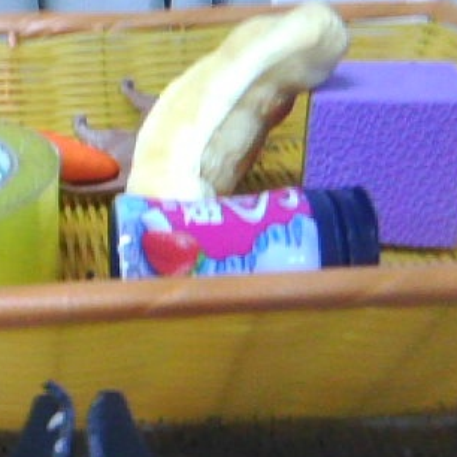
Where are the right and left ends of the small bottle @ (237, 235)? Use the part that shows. (377, 223) and (109, 245)
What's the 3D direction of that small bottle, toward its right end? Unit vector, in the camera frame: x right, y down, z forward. x=0.98, y=-0.08, z=0.18
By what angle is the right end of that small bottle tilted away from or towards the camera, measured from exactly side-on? Away from the camera by 11 deg.
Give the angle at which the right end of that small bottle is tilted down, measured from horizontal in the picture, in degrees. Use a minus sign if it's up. -5
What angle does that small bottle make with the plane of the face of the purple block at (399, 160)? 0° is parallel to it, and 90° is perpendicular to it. 17 deg.
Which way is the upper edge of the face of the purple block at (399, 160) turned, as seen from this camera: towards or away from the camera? Towards the camera.
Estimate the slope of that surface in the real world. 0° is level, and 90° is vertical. 84 deg.
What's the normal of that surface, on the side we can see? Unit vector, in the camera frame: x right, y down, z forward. x=-0.09, y=0.42, z=-0.90
